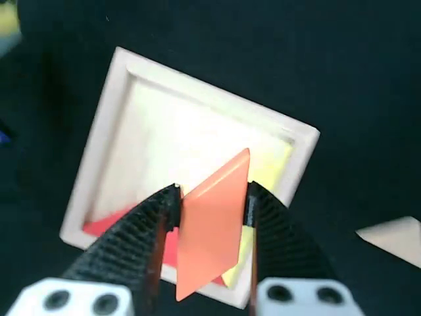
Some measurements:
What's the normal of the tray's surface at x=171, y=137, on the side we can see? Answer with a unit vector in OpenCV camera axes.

(-0.01, 0.19, -0.98)

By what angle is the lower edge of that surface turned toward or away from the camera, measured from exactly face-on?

7 degrees away from the camera.

